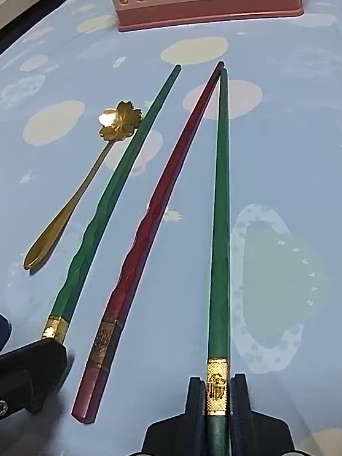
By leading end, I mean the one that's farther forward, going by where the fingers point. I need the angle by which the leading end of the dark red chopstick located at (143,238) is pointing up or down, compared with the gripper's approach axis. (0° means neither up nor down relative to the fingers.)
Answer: 47 deg up
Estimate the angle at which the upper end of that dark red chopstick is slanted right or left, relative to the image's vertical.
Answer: 22 deg right
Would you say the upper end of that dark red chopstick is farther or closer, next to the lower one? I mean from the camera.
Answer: Farther
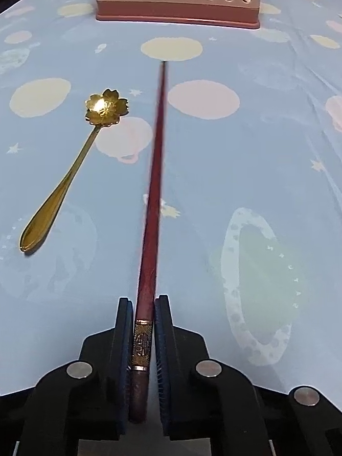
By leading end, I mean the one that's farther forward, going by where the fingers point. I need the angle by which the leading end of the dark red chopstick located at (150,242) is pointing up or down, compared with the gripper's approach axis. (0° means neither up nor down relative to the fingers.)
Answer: 42 deg up
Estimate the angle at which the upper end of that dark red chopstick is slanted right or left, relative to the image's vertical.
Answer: 5 deg right
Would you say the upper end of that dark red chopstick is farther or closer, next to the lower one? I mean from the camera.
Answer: Farther
